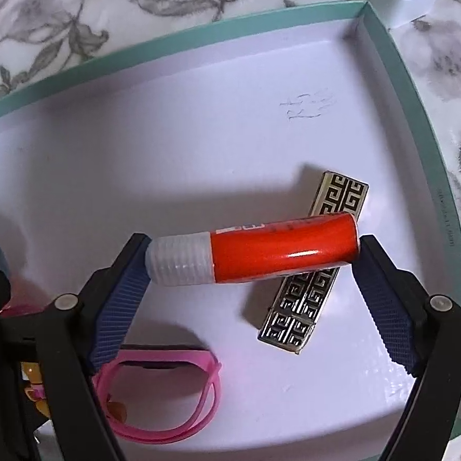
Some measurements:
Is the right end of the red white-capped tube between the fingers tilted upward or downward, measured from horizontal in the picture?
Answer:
upward
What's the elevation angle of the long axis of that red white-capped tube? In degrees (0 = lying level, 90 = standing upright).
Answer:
6°
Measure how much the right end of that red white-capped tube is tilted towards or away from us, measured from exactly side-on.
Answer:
4° away from us
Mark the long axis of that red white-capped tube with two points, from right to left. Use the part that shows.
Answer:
(357, 232) and (145, 266)
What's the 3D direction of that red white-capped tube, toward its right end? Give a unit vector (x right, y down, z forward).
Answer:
(0.99, -0.15, 0.00)
